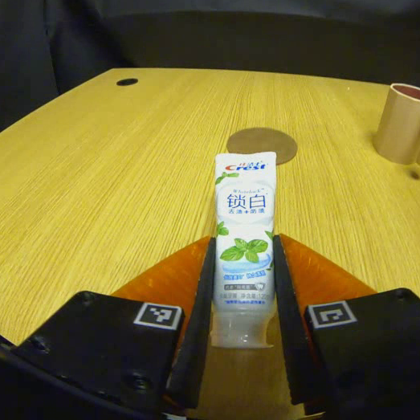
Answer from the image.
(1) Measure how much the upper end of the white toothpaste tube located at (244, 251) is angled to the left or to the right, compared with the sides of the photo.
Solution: 1° to the right.
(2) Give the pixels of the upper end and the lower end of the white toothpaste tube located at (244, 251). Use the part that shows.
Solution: (246, 151) and (241, 348)
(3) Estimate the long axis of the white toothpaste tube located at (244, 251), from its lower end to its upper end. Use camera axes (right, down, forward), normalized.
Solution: x=0.07, y=-0.98, z=0.19
